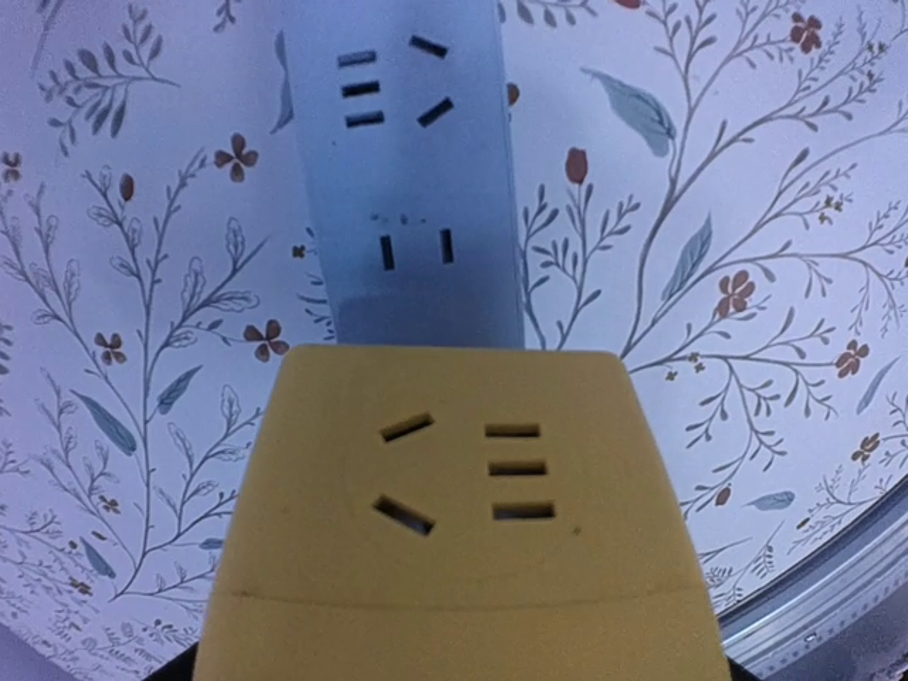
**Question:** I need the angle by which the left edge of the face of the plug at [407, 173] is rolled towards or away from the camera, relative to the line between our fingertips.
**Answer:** 1 deg towards the camera

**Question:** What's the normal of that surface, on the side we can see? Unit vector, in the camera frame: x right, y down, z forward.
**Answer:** (0.02, 0.43, -0.90)

